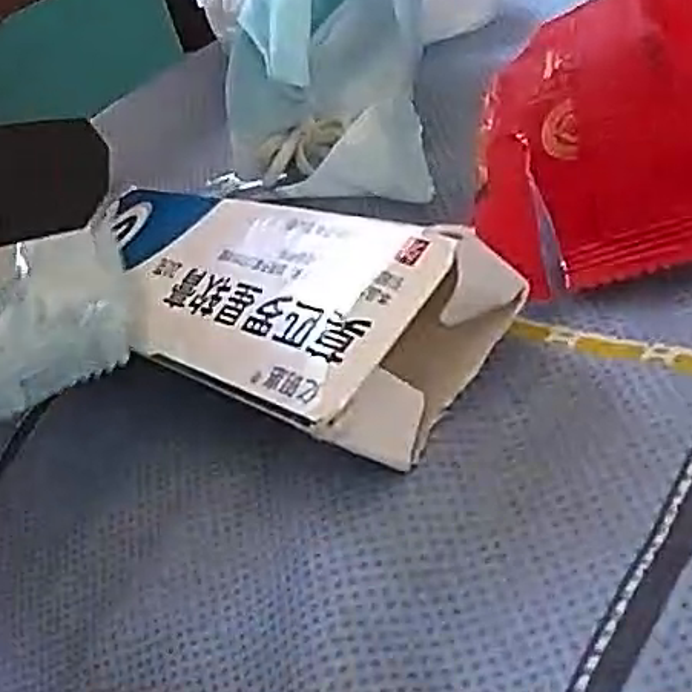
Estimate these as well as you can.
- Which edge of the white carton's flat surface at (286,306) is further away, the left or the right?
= Left
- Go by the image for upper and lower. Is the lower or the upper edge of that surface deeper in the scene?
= Upper
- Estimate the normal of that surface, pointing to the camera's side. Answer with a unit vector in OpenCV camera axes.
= x=-0.50, y=-0.61, z=-0.61
